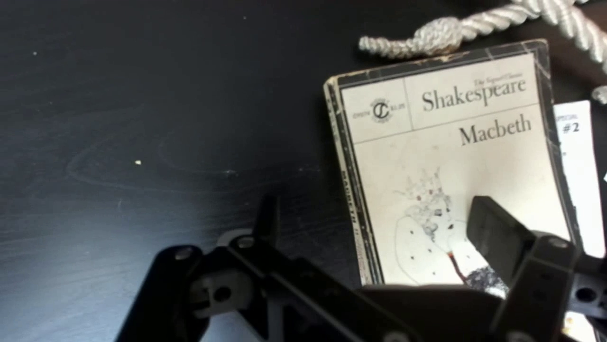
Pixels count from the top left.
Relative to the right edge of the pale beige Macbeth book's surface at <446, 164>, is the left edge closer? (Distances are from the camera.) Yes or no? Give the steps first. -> Normal (right, down, forward): x=0.15, y=0.01, z=-0.99
Result: Yes
